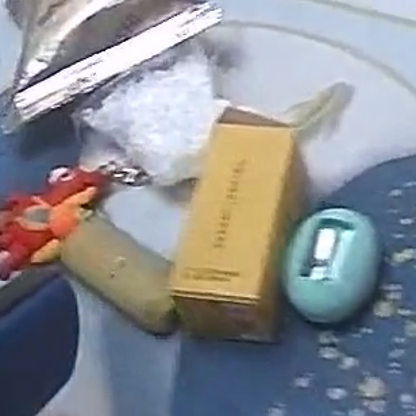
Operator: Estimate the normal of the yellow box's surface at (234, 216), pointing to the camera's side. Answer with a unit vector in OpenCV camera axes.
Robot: (-0.23, -0.55, -0.80)
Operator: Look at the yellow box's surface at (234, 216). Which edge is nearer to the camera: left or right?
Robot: the right edge
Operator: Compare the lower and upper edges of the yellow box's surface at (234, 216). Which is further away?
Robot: the upper edge
